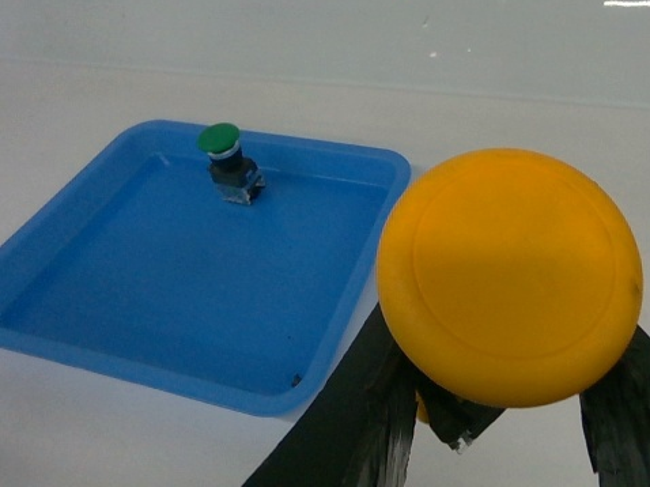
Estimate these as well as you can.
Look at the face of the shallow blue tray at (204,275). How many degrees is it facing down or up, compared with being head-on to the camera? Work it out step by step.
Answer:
Normal (right, down, forward): x=-0.24, y=-0.62, z=-0.75
Result: Up by 39°
